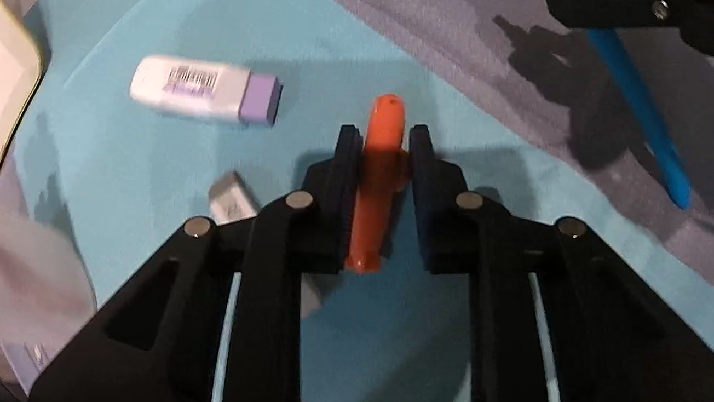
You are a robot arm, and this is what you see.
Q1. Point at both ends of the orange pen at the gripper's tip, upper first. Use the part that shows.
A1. (392, 94) and (364, 273)

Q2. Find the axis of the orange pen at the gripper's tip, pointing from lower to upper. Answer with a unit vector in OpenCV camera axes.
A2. (0.18, -0.97, 0.17)

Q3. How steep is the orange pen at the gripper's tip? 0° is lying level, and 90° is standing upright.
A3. 4°

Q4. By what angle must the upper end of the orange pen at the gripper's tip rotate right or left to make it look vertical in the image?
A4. turn it left by 9°

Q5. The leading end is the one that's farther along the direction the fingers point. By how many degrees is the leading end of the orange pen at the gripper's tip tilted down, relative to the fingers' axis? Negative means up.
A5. -39

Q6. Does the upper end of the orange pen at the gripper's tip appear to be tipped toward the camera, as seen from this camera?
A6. no

